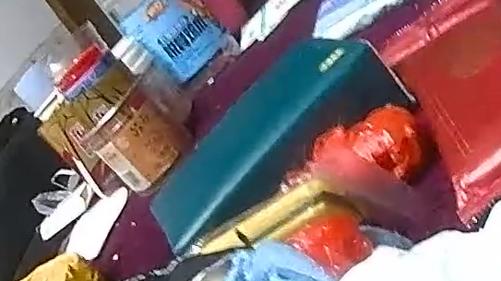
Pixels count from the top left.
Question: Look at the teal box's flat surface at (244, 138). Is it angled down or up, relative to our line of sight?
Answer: up

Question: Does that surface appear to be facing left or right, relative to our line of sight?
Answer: left

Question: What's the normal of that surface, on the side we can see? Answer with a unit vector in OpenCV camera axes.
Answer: (-0.65, -0.66, -0.37)

